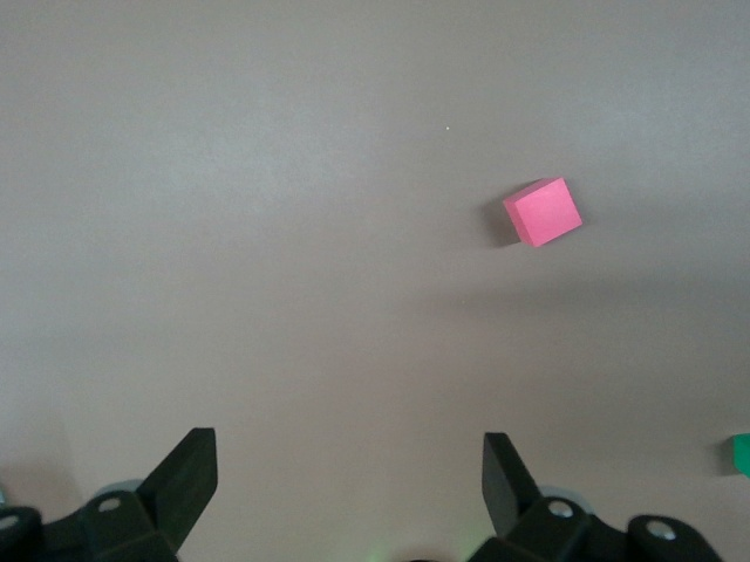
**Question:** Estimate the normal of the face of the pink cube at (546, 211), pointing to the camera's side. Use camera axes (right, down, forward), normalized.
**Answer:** [-0.06, 0.20, -0.98]

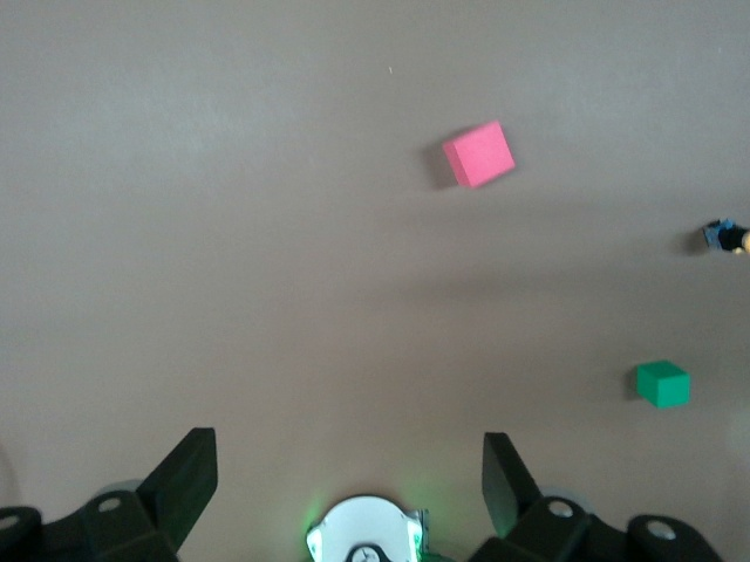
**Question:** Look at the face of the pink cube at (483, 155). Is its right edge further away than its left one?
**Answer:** Yes

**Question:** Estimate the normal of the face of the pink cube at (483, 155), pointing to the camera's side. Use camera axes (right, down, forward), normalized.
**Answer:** [0.07, 0.25, -0.96]

